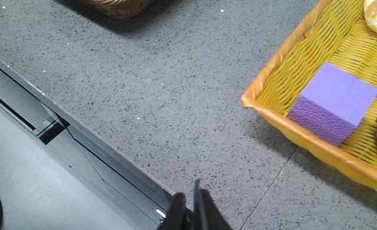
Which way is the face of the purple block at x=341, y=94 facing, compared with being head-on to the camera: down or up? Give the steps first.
Normal (right, down, forward): x=0.05, y=-0.56, z=-0.83
Result: Up.
